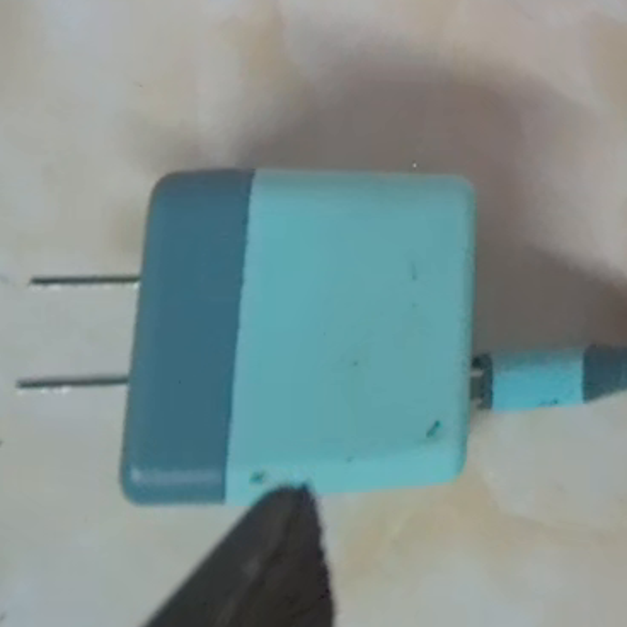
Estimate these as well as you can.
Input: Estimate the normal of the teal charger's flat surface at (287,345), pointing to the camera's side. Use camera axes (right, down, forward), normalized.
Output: [-0.08, 0.11, -0.99]
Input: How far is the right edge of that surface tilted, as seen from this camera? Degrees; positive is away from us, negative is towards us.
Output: -5
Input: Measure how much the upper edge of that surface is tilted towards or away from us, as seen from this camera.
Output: Towards us by 8 degrees
